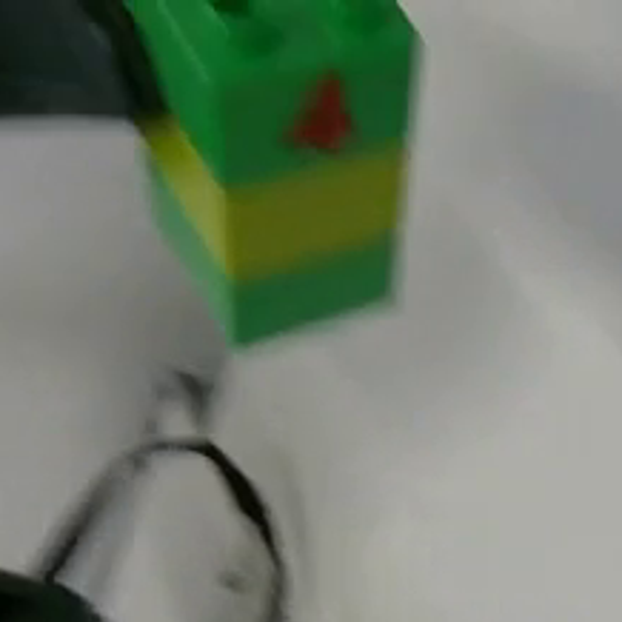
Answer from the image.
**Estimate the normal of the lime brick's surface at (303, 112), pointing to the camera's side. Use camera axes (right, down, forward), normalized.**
[0.37, 0.67, -0.65]

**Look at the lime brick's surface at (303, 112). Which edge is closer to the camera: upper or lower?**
the upper edge

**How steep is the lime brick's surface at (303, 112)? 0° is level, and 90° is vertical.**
74 degrees

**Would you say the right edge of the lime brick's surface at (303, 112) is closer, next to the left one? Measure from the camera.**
no

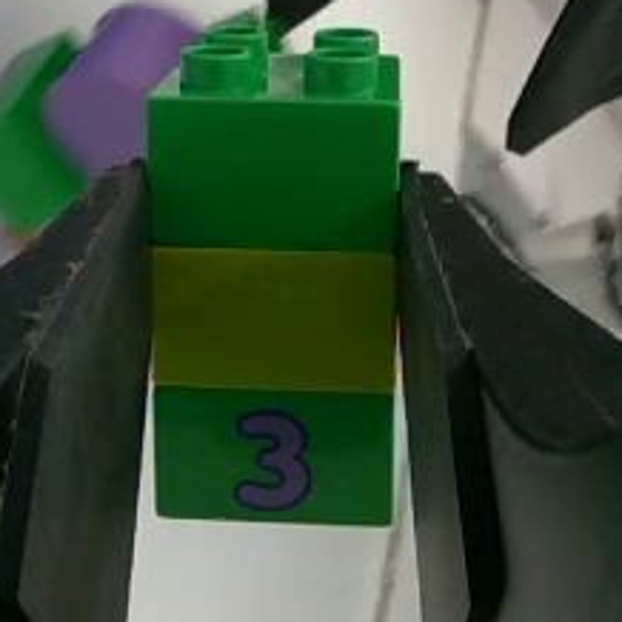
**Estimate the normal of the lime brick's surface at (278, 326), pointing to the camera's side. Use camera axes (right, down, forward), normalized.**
[-0.07, 0.38, -0.92]

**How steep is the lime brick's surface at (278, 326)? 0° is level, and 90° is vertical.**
68 degrees

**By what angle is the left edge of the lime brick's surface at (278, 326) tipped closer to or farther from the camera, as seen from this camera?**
6 degrees farther from the camera

